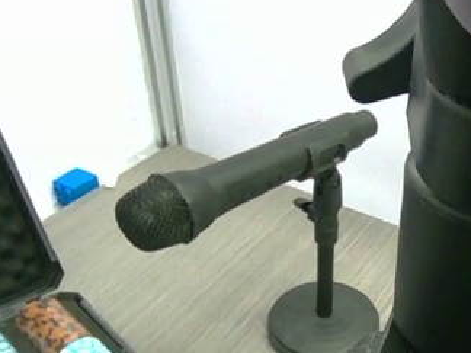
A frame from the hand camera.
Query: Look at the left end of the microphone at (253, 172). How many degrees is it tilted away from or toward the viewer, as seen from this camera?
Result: Toward the viewer by 39°.
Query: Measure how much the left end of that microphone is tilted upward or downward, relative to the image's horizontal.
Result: Downward by 24°.
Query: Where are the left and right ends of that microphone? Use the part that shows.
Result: (121, 230) and (375, 119)
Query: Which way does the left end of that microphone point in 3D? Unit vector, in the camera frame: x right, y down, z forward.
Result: (-0.74, 0.34, -0.58)
